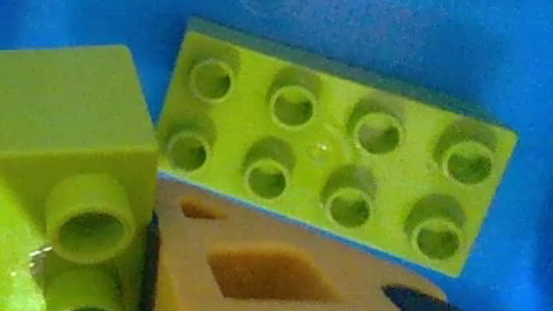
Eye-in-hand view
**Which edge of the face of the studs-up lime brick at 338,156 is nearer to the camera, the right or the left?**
the left edge

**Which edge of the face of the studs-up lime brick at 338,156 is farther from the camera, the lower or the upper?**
the lower edge

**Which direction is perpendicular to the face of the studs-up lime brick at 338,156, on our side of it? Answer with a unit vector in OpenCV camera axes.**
(0.09, 0.33, -0.94)

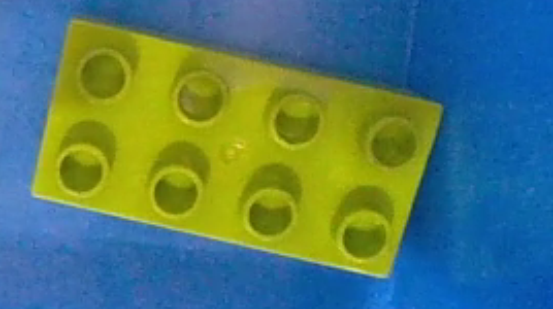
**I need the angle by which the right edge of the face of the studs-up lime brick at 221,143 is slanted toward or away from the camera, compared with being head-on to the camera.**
6° away from the camera

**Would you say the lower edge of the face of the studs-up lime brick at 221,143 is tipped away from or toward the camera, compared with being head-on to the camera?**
away from the camera

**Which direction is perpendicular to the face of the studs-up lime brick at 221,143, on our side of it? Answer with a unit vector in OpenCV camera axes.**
(0.17, 0.20, -0.97)

